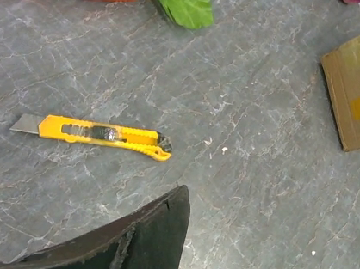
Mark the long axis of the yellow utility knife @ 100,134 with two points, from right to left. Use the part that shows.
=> 172,145 and 12,120
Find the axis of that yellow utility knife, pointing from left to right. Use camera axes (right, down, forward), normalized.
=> [0.93, 0.17, 0.34]
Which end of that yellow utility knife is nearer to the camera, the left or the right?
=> left
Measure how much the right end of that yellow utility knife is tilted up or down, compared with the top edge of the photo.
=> 9° down
